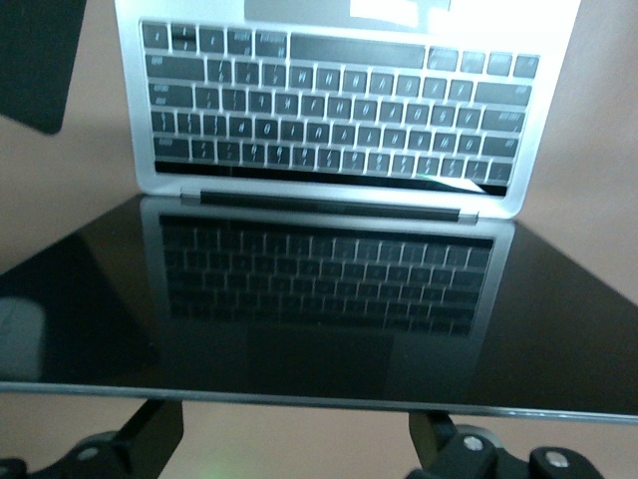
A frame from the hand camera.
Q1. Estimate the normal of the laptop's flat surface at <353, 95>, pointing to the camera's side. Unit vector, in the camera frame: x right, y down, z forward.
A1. (0.00, 0.39, -0.92)

